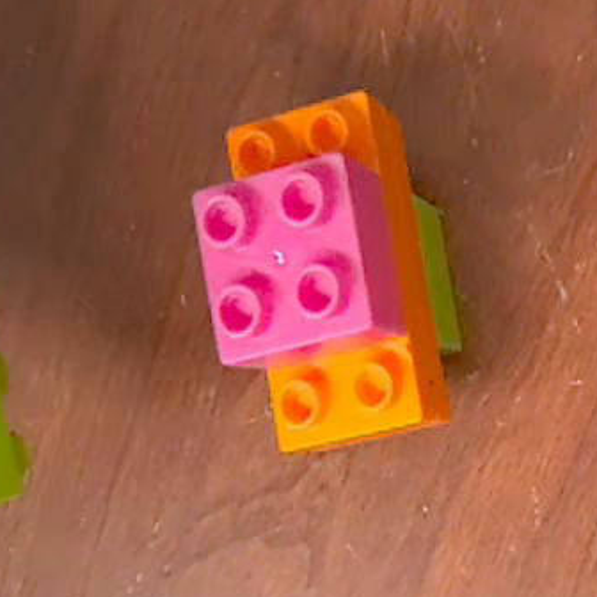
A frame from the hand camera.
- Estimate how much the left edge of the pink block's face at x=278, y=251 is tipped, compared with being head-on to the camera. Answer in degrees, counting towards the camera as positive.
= -25
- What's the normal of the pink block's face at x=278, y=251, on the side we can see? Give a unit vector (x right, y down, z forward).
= [-0.40, -0.08, -0.91]
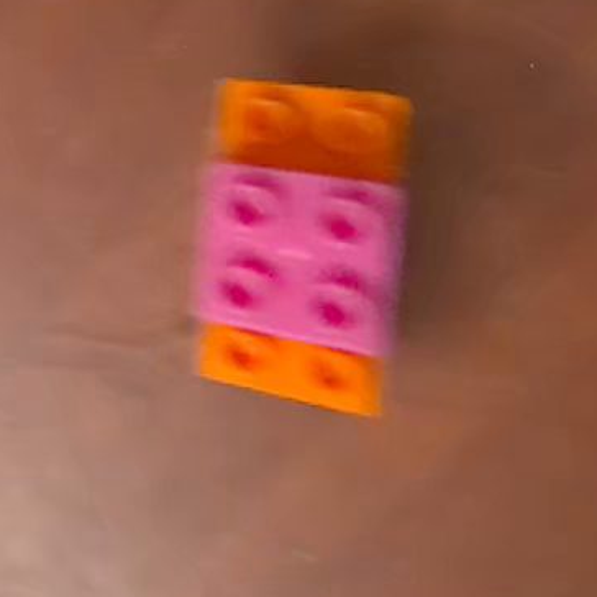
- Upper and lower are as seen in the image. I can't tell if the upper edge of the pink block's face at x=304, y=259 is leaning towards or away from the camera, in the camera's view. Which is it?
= towards the camera
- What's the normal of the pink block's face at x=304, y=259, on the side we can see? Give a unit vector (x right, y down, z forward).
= [-0.06, 0.17, -0.98]
